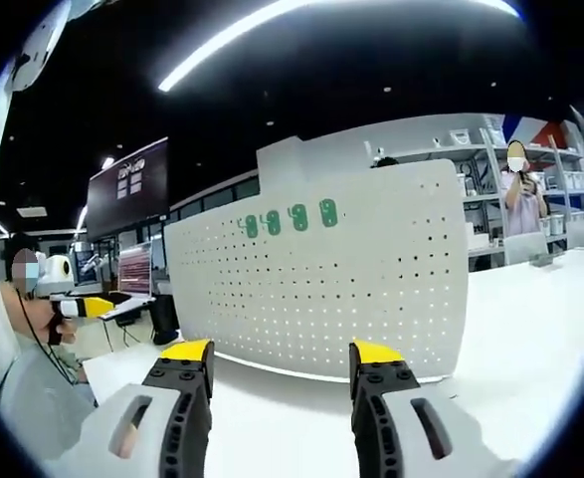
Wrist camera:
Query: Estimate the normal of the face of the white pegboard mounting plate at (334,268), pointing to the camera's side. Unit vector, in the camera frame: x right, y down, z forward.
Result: [-0.44, 0.04, -0.90]
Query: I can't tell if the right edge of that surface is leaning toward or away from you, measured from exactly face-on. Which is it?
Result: Toward
